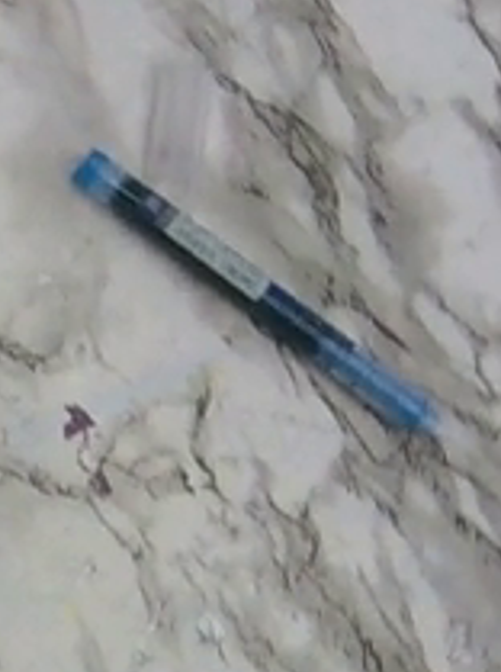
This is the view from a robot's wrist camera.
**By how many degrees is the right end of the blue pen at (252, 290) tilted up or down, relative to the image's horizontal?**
38° down

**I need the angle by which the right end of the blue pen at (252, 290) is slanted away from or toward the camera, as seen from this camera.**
12° away

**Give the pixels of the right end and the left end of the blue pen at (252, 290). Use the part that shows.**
(430, 430) and (82, 159)

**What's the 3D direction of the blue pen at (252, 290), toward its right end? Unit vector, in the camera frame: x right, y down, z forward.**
[0.74, 0.63, 0.23]

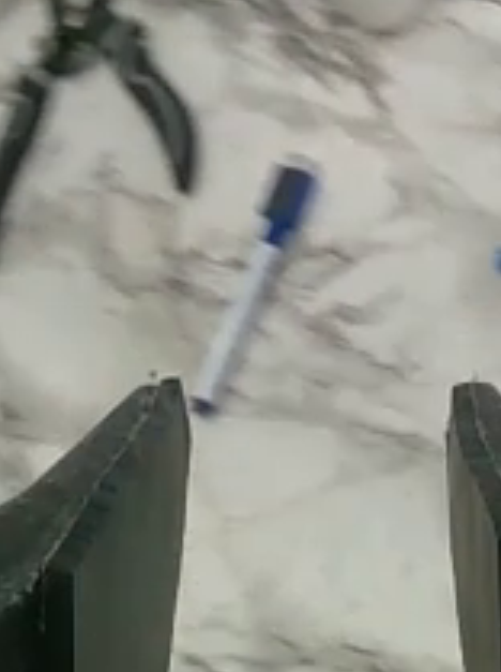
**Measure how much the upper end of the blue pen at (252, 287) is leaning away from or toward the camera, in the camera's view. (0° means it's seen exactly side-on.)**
9° away

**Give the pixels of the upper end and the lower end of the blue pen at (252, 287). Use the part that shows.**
(305, 164) and (198, 412)

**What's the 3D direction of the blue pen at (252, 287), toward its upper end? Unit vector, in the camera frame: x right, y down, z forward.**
[0.39, -0.91, 0.12]

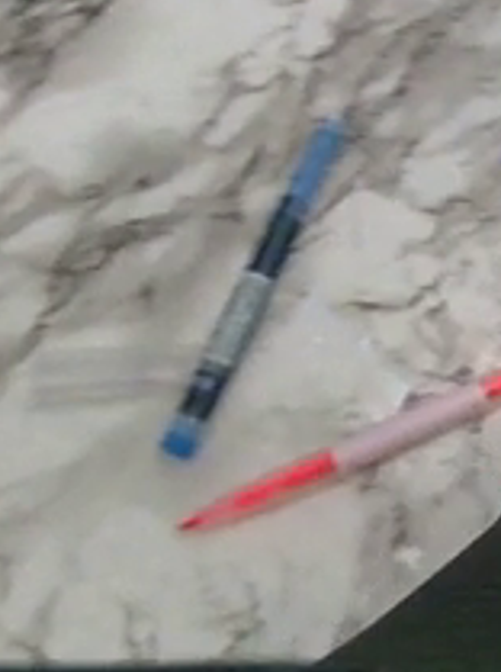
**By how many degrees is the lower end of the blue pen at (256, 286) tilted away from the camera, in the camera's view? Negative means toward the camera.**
-19

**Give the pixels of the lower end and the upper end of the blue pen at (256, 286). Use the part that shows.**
(173, 456) and (336, 122)

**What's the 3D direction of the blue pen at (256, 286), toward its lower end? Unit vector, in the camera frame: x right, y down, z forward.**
[-0.39, 0.87, -0.29]

